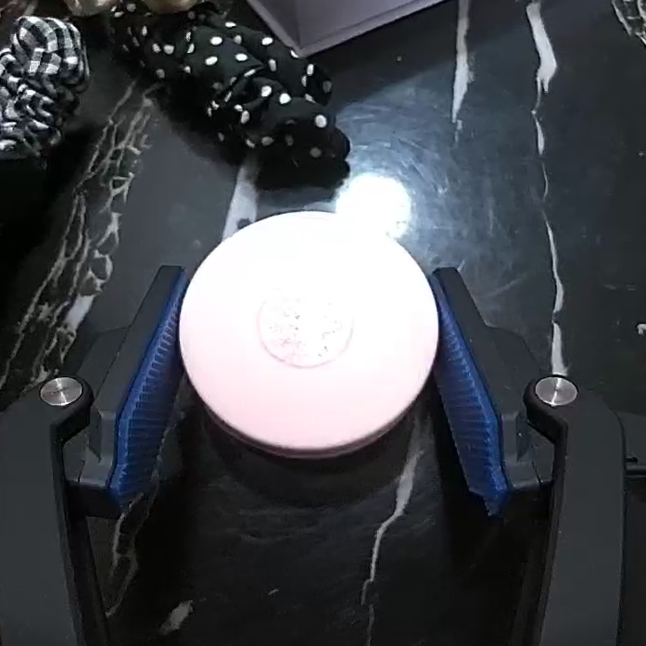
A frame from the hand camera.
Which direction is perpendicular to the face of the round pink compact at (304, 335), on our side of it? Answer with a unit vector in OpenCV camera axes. x=-0.03, y=-0.33, z=-0.94
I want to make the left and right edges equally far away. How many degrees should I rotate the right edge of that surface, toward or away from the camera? turn it away from the camera by 4°
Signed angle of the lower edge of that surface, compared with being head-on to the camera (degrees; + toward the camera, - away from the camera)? 18
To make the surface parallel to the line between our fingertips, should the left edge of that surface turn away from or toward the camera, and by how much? turn it toward the camera by 3°
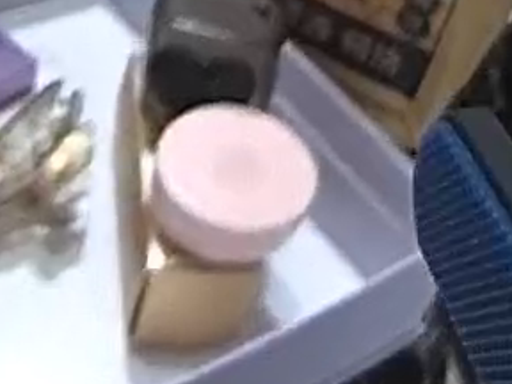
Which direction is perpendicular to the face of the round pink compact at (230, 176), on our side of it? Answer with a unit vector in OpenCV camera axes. x=0.22, y=-0.62, z=-0.75
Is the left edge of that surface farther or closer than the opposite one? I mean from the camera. closer
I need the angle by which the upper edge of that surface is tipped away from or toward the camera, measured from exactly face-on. away by 40°
